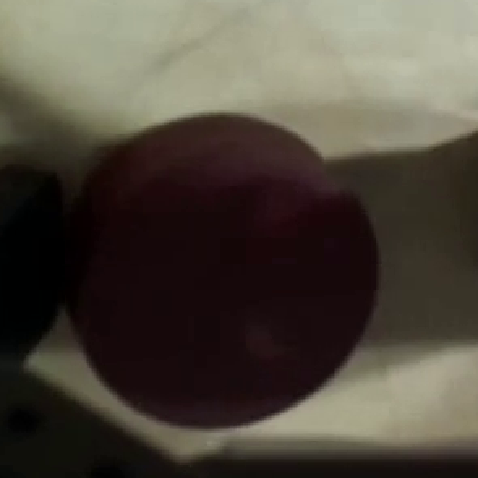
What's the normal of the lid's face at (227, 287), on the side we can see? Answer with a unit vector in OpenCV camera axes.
(0.26, 0.36, -0.90)
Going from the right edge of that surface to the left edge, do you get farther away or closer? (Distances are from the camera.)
closer
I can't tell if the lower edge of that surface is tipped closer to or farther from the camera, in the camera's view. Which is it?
farther from the camera
